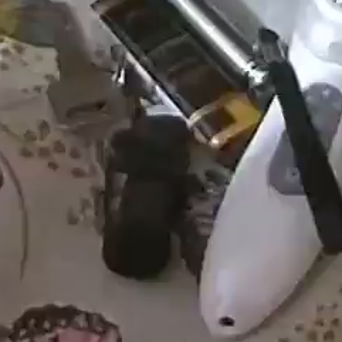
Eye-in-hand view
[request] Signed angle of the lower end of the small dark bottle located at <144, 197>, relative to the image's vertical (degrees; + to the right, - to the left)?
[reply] -8
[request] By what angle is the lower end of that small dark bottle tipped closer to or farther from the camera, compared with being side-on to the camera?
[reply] 25° closer
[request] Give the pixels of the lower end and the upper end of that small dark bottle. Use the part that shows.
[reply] <133, 278> and <156, 115>
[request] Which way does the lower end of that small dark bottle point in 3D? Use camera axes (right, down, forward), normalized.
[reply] (-0.09, 0.89, -0.45)
